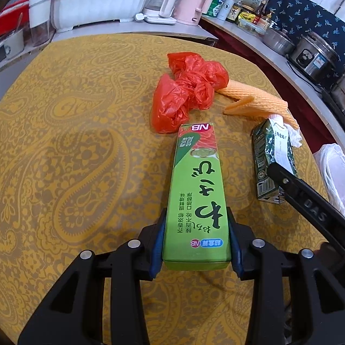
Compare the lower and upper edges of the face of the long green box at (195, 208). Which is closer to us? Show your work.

Normal (right, down, forward): x=-0.16, y=-0.66, z=-0.73
Result: the lower edge

